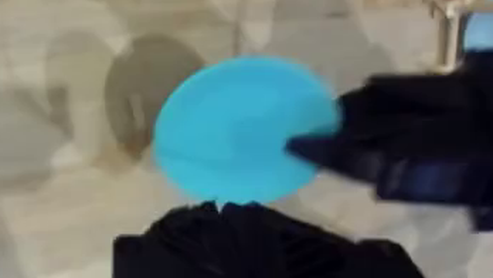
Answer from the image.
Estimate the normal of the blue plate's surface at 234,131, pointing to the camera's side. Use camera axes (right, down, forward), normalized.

(0.10, 0.51, -0.85)

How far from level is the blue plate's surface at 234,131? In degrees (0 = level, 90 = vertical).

37 degrees.

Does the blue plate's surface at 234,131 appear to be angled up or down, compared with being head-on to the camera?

Down.

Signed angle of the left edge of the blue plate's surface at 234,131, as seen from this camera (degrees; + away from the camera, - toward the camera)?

-6

